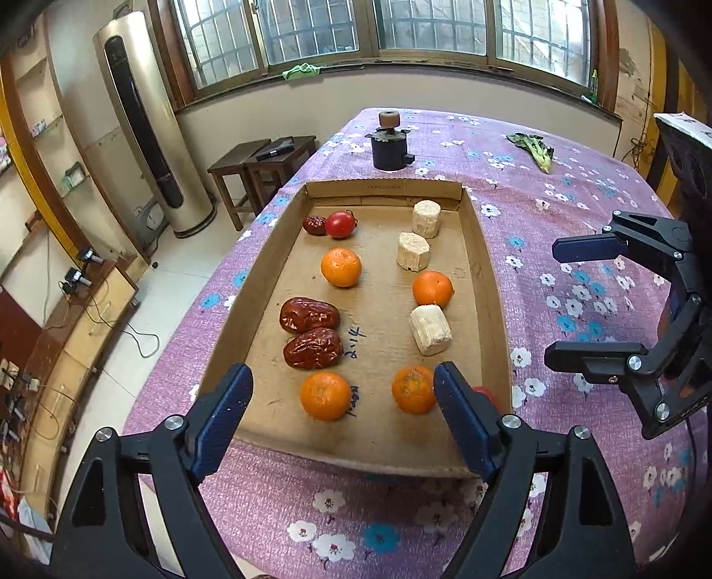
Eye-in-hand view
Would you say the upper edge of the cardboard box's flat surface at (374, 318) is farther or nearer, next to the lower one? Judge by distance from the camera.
Farther.

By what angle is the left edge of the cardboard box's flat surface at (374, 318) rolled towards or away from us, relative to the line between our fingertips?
Away by 7°.

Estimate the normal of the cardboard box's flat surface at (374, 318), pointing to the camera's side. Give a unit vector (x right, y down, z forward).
[-0.07, -0.64, -0.77]

